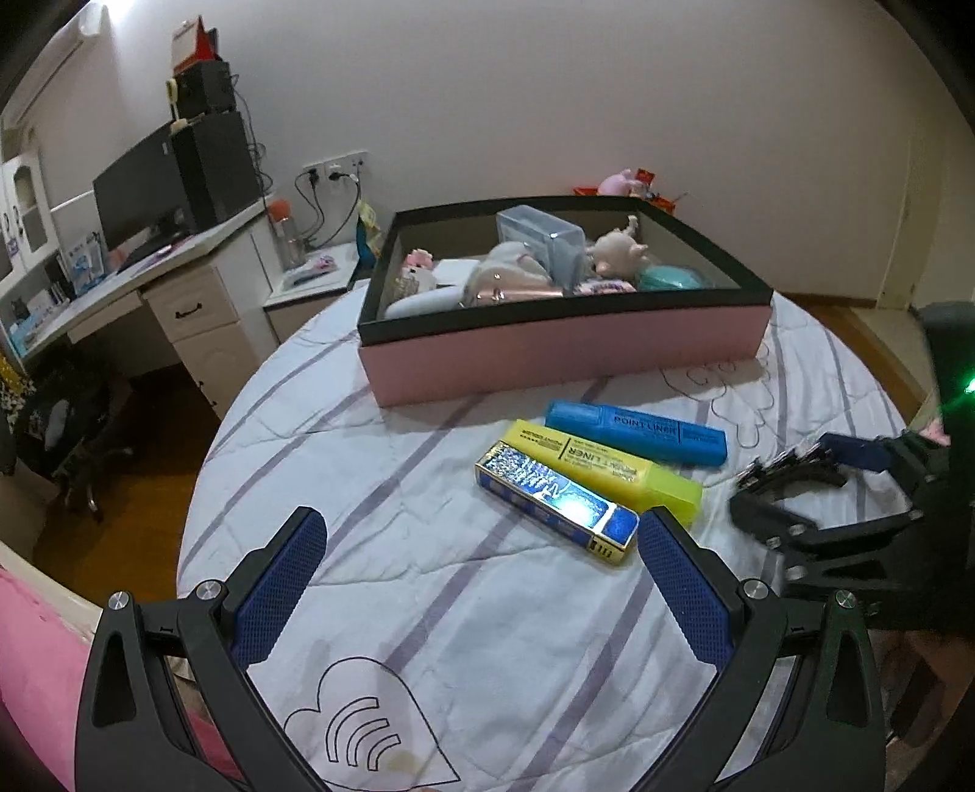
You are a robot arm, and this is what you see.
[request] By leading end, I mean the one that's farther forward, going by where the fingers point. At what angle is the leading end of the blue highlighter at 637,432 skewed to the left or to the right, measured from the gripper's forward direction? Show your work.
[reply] Ends: left 546,411; right 727,454
Axis, right to left (right, down, forward): [-0.94, -0.22, 0.25]
Fingers: [-0.04, -0.25, 0.97]
Result: to the left by 71 degrees
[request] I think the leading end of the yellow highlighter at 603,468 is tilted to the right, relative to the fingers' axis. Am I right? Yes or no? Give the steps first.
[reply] Ends: left 505,429; right 699,507
Axis, right to left (right, down, forward): [-0.84, -0.32, 0.44]
Fingers: [-0.04, -0.25, 0.97]
Result: no
